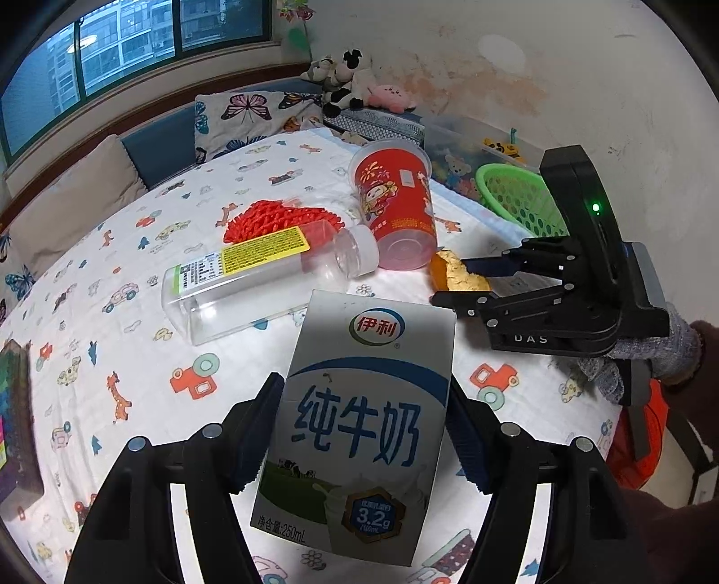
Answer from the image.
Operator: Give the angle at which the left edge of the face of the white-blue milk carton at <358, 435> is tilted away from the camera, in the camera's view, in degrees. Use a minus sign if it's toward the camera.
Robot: 2
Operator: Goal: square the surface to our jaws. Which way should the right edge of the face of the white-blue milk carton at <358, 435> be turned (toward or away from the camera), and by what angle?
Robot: turn it away from the camera by 3°
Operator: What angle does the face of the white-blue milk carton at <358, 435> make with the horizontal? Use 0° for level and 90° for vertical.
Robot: 5°
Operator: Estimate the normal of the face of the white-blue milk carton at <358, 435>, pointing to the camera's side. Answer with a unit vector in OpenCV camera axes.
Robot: [-0.04, -0.60, -0.80]
